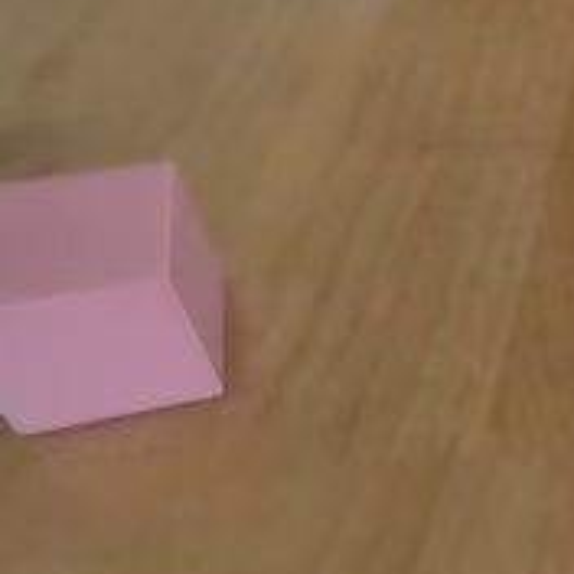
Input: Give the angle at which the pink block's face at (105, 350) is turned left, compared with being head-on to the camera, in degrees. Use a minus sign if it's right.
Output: 0
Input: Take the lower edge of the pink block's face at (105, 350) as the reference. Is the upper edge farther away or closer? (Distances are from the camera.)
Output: closer
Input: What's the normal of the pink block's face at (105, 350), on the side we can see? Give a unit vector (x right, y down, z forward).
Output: [0.06, 0.69, -0.72]
